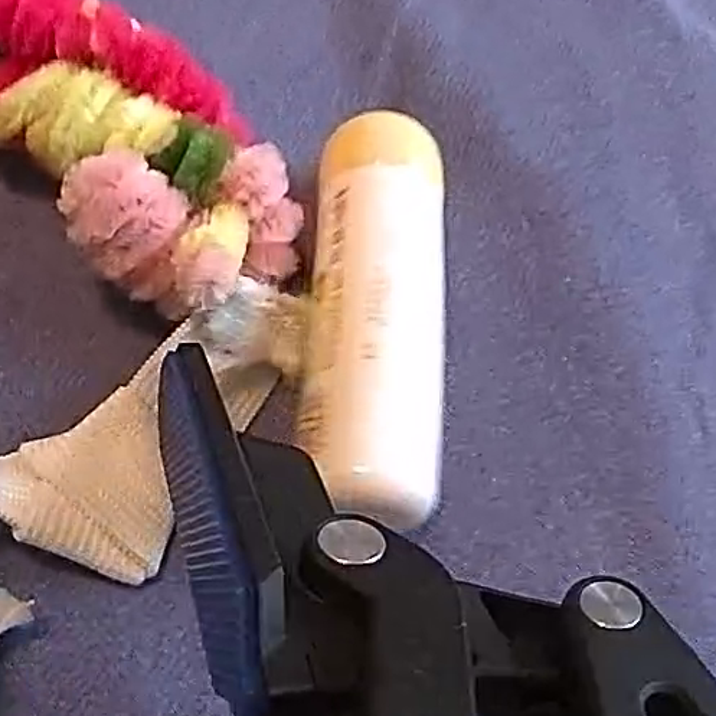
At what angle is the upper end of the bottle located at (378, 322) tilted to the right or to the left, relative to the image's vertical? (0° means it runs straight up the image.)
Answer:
To the right by 2 deg.
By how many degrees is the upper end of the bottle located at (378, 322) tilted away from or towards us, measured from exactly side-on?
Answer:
Away from us by 30 deg.
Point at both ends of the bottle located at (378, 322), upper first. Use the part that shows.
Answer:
(378, 111) and (364, 532)
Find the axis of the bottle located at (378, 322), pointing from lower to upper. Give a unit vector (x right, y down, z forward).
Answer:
(0.04, -0.90, 0.44)
